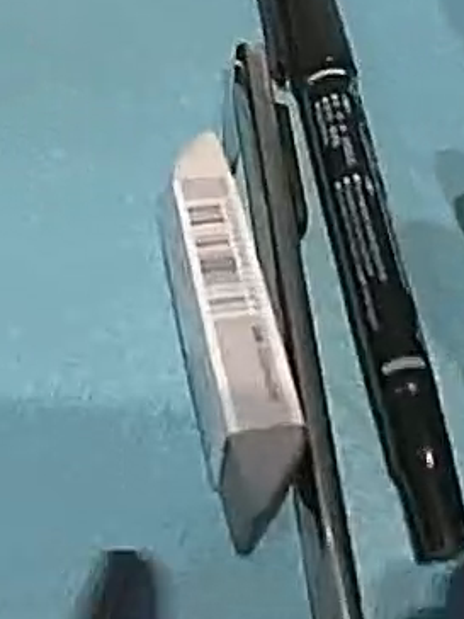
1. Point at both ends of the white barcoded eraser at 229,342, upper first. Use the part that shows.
191,135 and 270,547
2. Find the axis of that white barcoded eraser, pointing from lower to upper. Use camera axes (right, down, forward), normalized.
[-0.16, -0.83, 0.54]
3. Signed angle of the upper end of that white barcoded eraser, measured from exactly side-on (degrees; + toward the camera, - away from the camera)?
-32
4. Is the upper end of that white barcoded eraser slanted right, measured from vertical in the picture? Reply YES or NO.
NO
